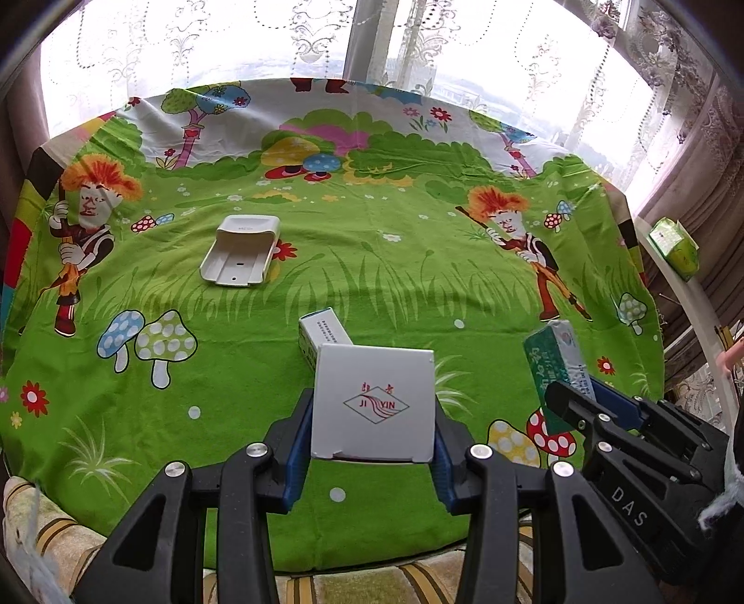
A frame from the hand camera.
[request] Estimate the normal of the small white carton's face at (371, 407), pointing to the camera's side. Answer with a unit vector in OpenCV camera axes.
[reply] (0.08, -0.48, -0.87)
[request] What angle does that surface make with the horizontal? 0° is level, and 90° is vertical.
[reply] 12°
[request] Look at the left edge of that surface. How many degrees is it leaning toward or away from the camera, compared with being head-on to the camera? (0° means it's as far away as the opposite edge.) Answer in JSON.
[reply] {"direction": "toward", "degrees": 5}
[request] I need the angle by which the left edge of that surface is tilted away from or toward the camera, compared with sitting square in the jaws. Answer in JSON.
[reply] {"direction": "toward", "degrees": 3}
